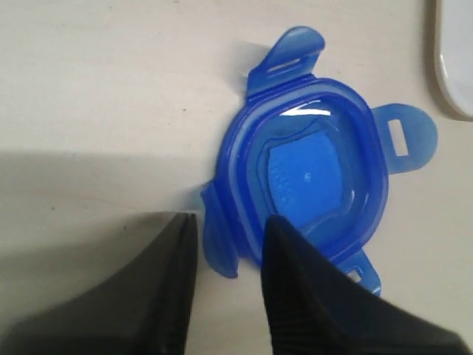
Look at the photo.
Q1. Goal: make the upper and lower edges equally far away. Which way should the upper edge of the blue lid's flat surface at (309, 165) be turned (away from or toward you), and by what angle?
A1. Turn it away from me by 3°

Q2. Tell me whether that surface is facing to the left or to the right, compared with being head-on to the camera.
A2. Right

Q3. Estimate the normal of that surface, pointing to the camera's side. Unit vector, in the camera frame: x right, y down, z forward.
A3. x=0.45, y=0.08, z=-0.89

